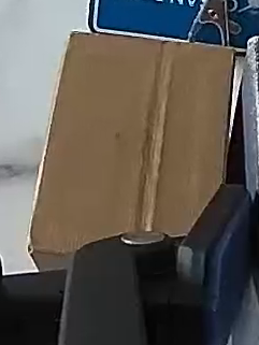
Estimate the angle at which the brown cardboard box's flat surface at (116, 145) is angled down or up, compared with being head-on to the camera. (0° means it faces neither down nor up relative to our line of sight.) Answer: Up by 26°
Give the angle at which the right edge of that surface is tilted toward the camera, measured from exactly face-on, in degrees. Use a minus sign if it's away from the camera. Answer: 5
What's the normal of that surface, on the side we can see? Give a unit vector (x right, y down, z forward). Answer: [-0.07, -0.40, -0.91]
